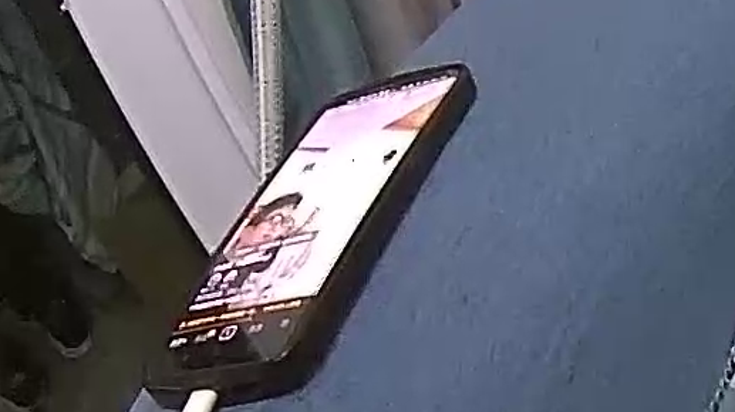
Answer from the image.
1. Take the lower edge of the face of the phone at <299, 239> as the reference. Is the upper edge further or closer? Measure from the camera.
further
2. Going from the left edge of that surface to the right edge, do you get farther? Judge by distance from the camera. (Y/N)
N
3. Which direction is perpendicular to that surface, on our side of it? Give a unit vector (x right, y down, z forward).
x=-0.45, y=-0.78, z=-0.44
